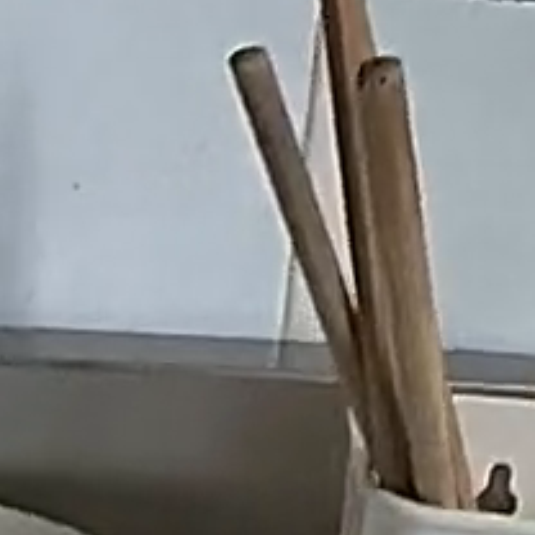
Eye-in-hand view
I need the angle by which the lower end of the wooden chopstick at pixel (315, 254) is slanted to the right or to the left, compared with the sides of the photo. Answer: 18° right
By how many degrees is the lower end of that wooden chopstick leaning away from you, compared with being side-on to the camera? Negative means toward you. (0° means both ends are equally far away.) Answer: 28
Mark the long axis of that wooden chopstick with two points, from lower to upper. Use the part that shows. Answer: (384, 462) and (246, 46)
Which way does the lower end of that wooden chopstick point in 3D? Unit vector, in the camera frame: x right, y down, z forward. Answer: [0.30, 0.84, 0.46]
